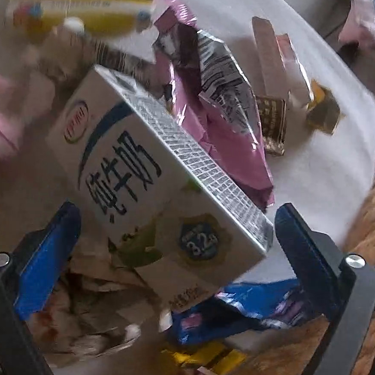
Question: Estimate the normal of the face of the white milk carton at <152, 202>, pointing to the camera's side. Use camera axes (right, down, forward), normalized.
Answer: x=-0.31, y=0.17, z=-0.93

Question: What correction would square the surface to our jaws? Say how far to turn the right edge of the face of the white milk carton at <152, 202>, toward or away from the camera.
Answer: Turn it away from the camera by 21 deg

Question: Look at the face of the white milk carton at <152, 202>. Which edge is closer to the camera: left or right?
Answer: The right edge

